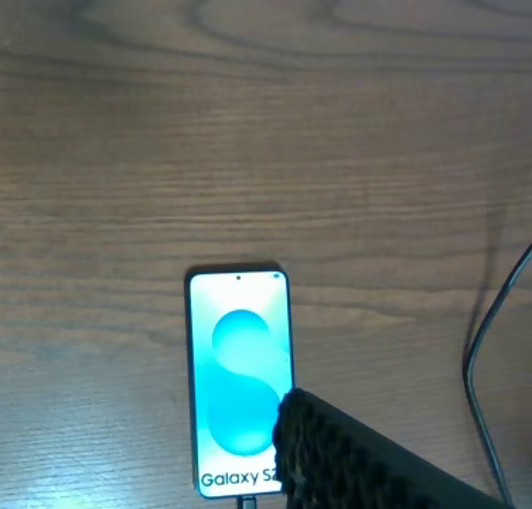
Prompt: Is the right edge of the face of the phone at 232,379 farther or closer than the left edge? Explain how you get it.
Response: Normal (right, down, forward): [0.45, -0.06, -0.89]
Result: Farther

